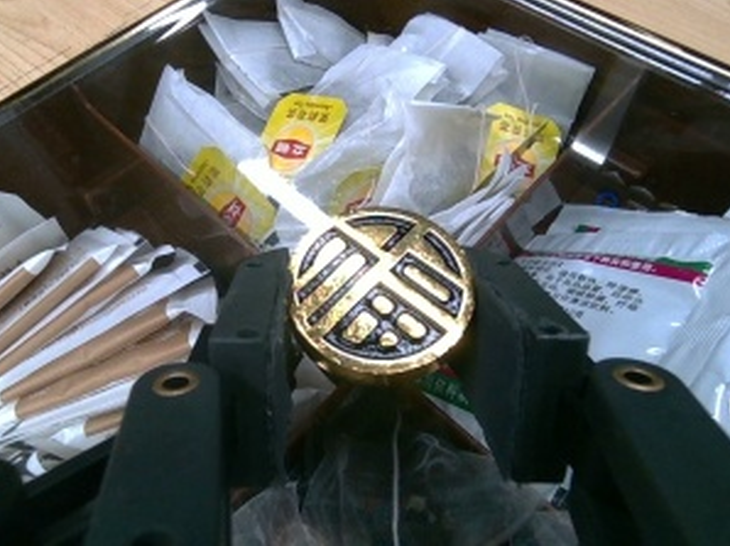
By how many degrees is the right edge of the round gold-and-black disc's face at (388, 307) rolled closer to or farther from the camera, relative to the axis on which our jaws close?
6° closer to the camera.
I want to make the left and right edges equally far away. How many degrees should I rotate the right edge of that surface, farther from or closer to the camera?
0°.
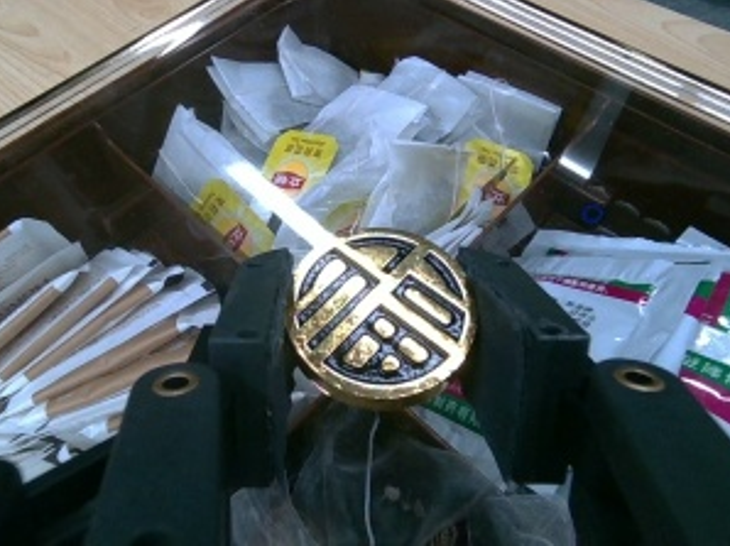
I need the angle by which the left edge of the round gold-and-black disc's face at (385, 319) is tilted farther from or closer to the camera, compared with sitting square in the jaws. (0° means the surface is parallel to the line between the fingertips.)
5° farther from the camera.
